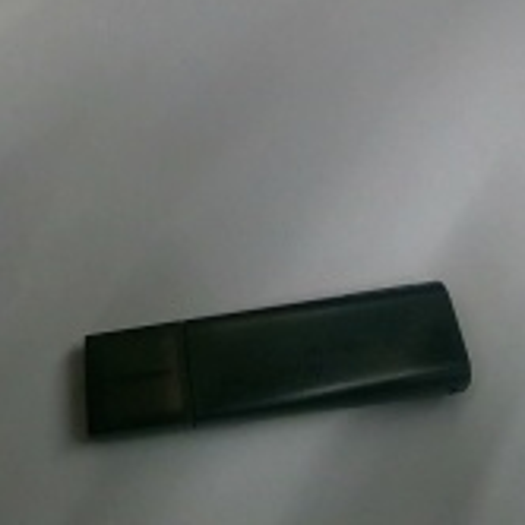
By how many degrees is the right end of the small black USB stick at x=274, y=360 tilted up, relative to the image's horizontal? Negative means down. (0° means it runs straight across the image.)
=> 8
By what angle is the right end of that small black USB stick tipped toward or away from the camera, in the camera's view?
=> Away by 6°.
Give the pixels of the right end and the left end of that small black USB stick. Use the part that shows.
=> x=463, y=333 and x=84, y=387
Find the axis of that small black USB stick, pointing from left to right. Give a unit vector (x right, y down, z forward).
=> (0.99, -0.12, 0.11)
